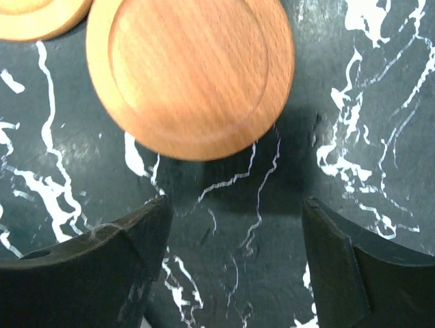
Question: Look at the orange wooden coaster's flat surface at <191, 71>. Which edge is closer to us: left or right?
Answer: the right edge

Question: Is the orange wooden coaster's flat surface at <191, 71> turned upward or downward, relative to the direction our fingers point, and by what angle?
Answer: upward by 27°

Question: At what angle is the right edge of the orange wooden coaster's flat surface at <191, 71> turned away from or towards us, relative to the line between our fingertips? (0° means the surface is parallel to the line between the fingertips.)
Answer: towards us by 2°

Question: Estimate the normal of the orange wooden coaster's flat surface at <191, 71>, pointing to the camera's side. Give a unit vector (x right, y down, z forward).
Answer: (-0.13, 0.38, -0.92)

